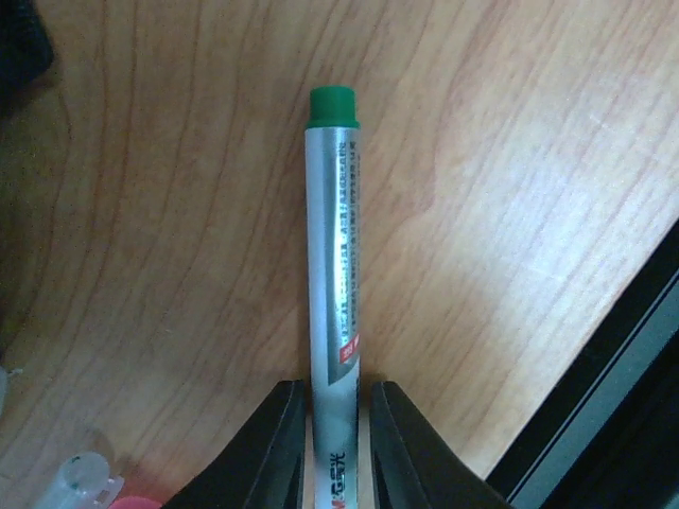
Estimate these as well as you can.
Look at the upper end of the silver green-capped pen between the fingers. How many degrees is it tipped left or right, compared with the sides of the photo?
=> 0°.
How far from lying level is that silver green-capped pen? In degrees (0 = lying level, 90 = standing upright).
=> 1°.
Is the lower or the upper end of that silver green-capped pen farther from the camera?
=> The lower end.
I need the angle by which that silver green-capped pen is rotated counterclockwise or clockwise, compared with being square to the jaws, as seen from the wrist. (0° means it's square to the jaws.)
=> 0°.
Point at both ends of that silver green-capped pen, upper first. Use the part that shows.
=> (x=331, y=85) and (x=334, y=508)
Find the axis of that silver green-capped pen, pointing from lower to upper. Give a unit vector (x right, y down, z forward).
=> x=0.00, y=-0.98, z=-0.19
